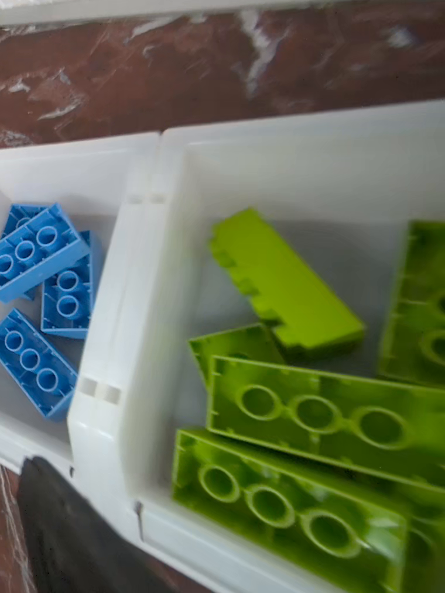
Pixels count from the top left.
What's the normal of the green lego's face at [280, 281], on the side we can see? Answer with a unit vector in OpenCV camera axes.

x=-0.13, y=-0.28, z=-0.95

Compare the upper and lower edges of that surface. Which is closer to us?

Lower

